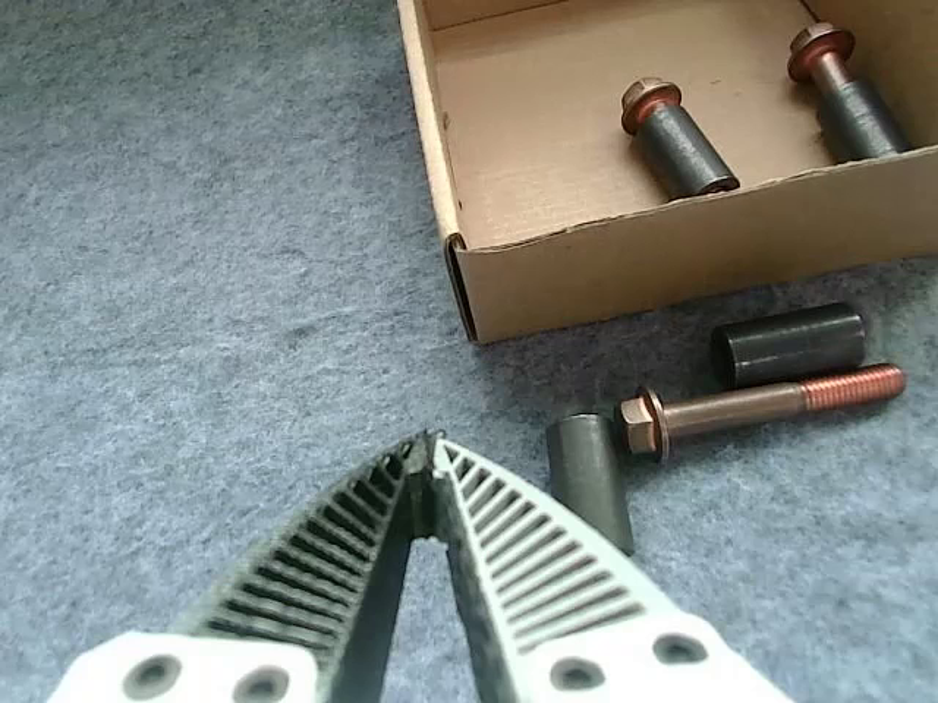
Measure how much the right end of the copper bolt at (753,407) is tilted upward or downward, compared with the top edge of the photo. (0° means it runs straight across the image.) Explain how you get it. Ends: right (905,378); left (621,431)
Result: Up by 11 deg
